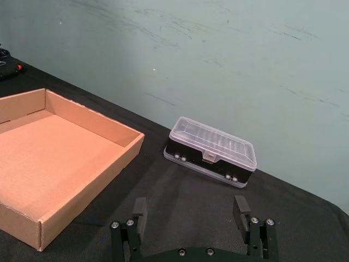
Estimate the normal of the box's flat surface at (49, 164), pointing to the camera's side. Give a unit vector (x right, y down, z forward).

[0.32, -0.84, -0.44]

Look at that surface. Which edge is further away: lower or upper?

upper

